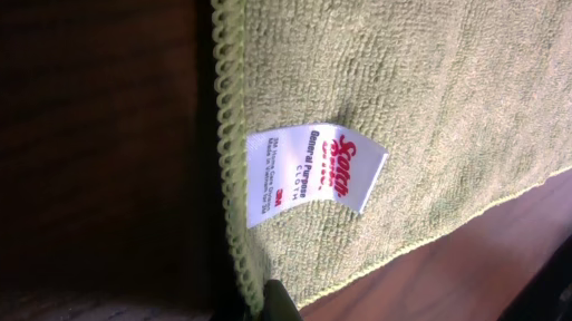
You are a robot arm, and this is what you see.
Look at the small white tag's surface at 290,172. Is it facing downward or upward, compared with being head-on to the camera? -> downward
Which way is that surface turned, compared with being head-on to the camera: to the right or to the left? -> to the right
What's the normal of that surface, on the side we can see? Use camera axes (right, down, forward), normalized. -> x=0.60, y=0.37, z=-0.70
